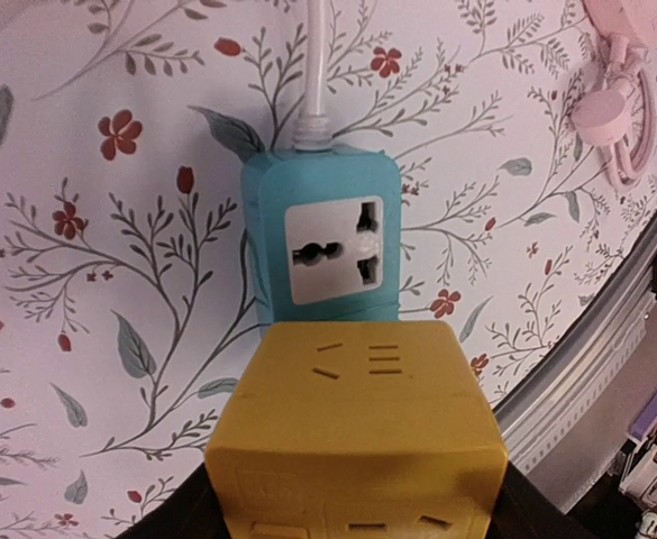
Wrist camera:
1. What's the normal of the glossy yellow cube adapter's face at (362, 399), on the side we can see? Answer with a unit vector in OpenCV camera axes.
[-0.04, -0.96, -0.29]
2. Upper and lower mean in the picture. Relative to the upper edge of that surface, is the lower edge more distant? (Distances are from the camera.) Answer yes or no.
no
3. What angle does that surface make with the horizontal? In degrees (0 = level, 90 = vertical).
85°
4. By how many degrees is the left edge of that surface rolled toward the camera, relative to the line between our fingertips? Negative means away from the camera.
-1
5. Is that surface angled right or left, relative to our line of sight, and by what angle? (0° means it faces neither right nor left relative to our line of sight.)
1° left
